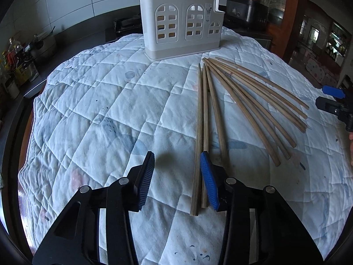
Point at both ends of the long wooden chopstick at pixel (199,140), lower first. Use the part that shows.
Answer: (193,216) and (200,64)
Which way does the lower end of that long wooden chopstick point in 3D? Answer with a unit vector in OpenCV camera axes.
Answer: (-0.13, 0.83, -0.54)
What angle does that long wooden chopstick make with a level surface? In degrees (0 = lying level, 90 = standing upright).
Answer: 0°
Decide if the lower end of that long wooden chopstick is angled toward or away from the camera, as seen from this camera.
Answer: Toward
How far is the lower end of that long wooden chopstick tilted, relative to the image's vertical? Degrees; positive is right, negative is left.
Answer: -3
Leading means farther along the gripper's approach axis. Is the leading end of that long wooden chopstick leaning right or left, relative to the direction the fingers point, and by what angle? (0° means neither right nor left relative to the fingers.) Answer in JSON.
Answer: {"direction": "right", "degrees": 9}
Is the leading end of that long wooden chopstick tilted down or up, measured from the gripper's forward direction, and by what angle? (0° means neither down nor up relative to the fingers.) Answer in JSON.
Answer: {"direction": "up", "degrees": 37}
